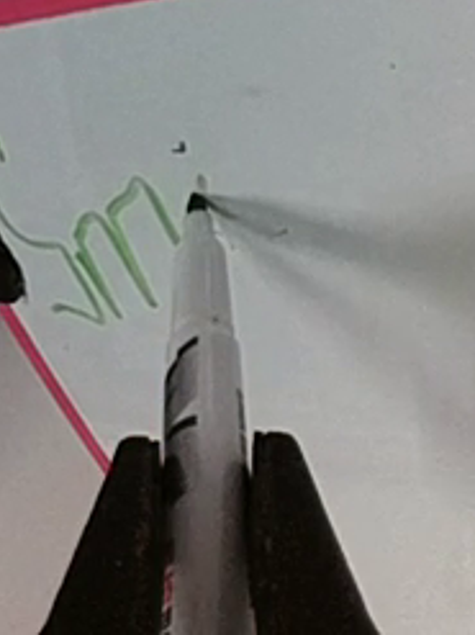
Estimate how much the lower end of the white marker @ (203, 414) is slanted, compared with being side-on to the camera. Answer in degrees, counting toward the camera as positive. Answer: 49
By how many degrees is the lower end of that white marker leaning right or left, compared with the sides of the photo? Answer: 1° right
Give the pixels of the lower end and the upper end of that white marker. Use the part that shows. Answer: (207, 634) and (201, 193)
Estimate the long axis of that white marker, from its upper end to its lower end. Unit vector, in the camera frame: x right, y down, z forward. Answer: (0.04, 0.62, -0.78)
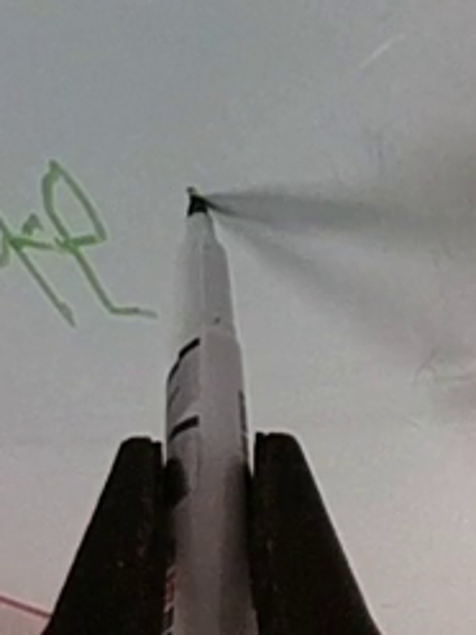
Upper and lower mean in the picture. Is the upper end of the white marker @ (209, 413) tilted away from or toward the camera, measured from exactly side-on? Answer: away from the camera
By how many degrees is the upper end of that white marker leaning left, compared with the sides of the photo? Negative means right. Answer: 2
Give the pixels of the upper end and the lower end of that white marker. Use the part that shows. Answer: (203, 193) and (215, 634)
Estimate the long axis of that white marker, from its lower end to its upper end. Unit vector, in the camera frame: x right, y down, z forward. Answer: (-0.05, -0.48, 0.87)
